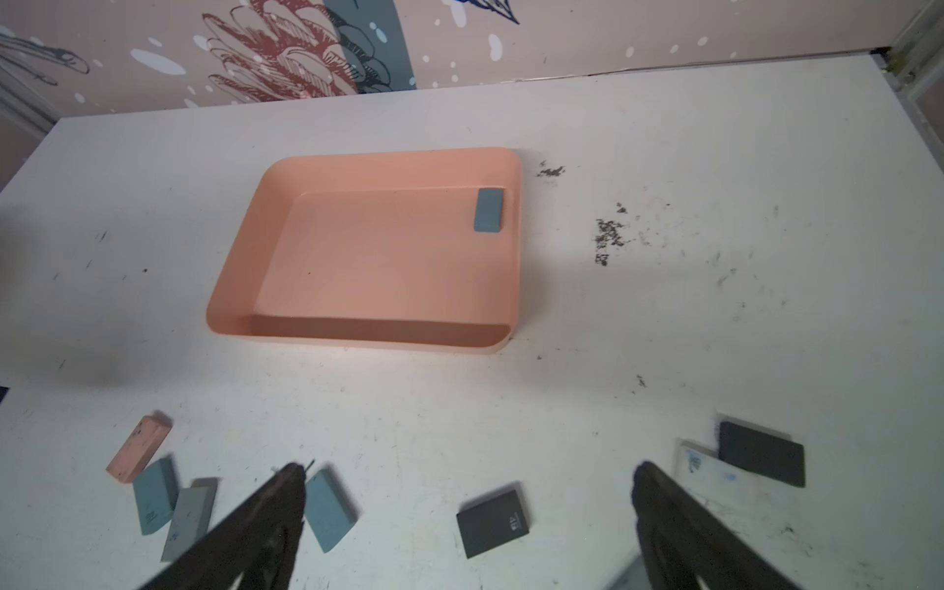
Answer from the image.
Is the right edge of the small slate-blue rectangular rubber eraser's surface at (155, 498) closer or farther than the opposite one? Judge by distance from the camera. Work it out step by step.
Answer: Normal (right, down, forward): (-0.12, -0.42, -0.90)
Result: closer
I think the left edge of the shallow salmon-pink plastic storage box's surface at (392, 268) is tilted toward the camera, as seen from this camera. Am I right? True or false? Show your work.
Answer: Normal (right, down, forward): (-0.13, -0.43, -0.89)
Result: false
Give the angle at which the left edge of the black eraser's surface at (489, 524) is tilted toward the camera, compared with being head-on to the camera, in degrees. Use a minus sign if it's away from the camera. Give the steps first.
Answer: Normal (right, down, forward): (-0.17, -0.42, -0.89)
Result: -7
